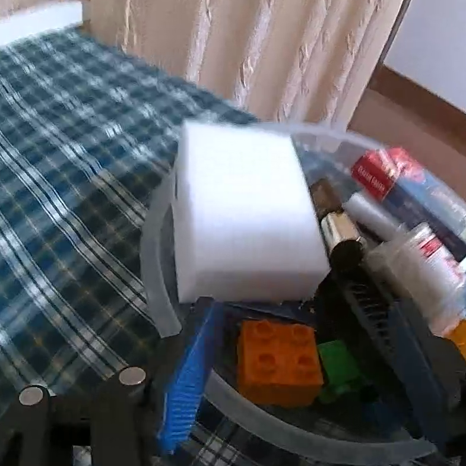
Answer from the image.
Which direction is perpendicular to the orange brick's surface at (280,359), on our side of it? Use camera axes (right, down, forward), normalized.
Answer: x=0.11, y=-0.67, z=-0.73
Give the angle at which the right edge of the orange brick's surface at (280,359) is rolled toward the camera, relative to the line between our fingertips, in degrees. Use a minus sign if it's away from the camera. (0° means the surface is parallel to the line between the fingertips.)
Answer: -13
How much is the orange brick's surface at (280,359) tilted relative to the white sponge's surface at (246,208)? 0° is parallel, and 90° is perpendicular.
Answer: 12 degrees.
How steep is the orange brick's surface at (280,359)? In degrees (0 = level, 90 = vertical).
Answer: 4 degrees.
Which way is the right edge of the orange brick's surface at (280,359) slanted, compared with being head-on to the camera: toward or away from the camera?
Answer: Away.
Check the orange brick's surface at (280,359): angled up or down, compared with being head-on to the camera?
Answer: Up.
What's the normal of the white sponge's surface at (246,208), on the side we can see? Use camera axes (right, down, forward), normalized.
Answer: x=0.27, y=-0.55, z=-0.79
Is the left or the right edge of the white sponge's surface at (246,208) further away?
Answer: Right.
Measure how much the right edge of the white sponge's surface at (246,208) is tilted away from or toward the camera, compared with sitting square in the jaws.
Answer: Away by 24 degrees.
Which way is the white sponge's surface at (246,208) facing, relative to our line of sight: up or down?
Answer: Up.
